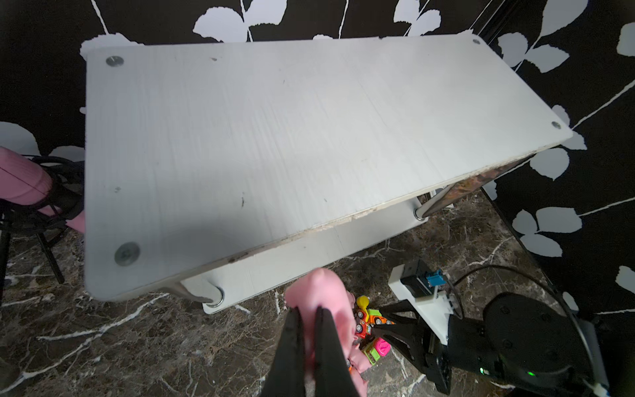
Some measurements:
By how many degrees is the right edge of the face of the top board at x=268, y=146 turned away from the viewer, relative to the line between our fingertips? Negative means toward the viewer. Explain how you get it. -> Normal (right, down, forward): [0.22, -0.44, -0.87]
Line between the fingertips: [1.00, 0.00, 0.02]
Result: 12
